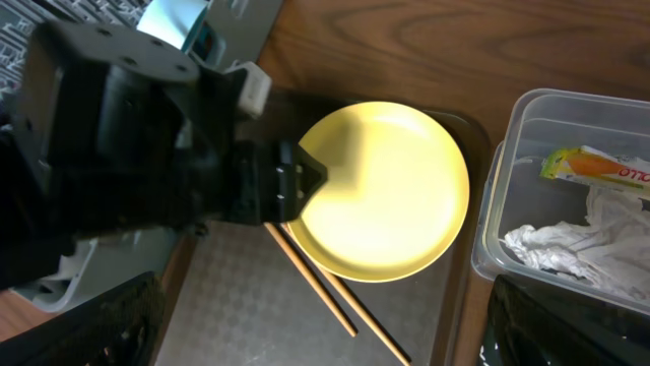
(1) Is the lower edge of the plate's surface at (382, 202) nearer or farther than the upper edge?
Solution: nearer
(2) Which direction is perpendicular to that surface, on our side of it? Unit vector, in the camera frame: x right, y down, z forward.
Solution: (-0.24, -0.26, -0.94)
